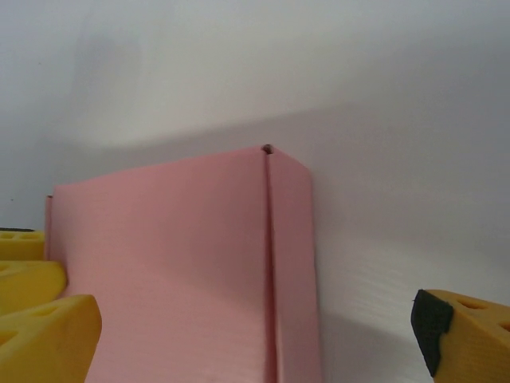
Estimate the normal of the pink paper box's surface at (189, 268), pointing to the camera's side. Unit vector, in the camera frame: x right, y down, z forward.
[-0.50, -0.07, -0.86]

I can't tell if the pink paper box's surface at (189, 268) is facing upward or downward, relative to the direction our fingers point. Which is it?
Upward.

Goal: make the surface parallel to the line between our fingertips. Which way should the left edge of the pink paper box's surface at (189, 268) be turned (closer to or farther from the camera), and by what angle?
Turn it closer to the camera by 29 deg.

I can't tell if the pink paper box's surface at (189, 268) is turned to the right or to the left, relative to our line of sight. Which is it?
To the left.

